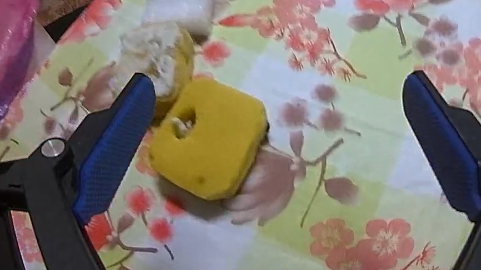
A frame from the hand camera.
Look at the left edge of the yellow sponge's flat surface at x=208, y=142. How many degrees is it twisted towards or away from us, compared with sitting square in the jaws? 3° away from us
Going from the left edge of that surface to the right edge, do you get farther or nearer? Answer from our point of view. nearer
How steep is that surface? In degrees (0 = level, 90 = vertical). 5°
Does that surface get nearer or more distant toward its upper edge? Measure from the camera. more distant
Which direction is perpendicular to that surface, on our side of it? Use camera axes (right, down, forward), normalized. x=-0.14, y=-0.27, z=-0.95
